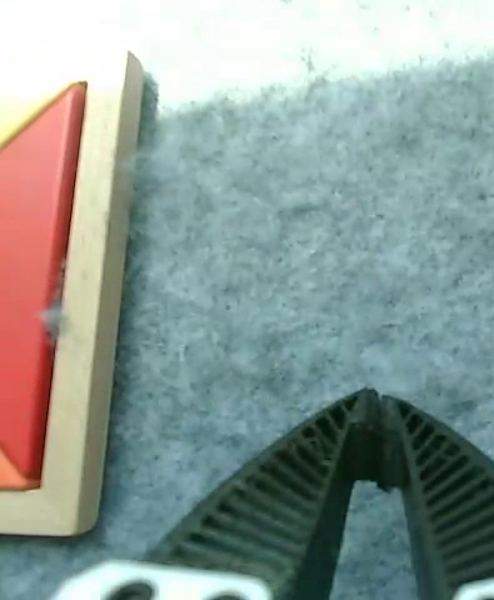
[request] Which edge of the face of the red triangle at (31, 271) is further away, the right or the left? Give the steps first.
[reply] Normal (right, down, forward): x=-0.30, y=-0.16, z=-0.94
Result: the left edge
